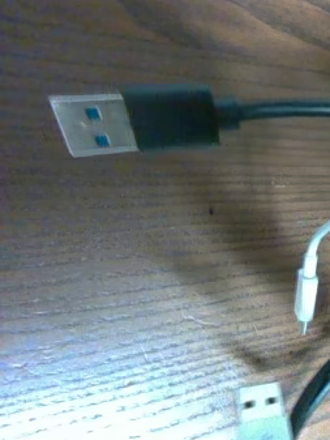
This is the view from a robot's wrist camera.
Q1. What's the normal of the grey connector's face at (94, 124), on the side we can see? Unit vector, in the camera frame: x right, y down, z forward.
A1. x=0.13, y=0.04, z=-0.99

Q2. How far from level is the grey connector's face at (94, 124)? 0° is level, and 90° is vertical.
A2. 4°

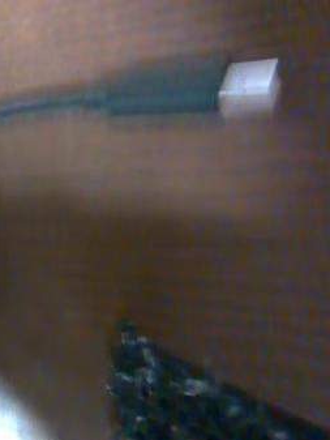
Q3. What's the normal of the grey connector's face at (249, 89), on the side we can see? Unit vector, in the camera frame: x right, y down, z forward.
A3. x=0.08, y=-0.10, z=-0.99

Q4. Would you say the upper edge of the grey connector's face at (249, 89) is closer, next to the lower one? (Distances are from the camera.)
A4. no

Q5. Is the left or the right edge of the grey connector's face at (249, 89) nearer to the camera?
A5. the left edge

